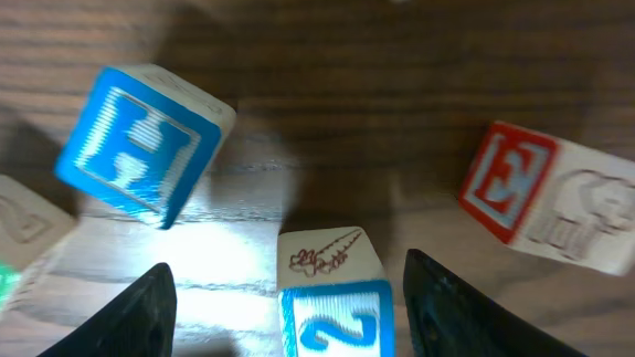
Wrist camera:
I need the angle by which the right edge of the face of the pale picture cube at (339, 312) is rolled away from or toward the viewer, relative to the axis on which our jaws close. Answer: 0 deg
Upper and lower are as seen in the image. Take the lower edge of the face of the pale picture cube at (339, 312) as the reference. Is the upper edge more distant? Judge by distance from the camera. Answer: No
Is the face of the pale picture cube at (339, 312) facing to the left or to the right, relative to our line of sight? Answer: Right
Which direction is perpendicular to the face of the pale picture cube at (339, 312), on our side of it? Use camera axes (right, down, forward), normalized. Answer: [0.10, 0.28, -0.95]
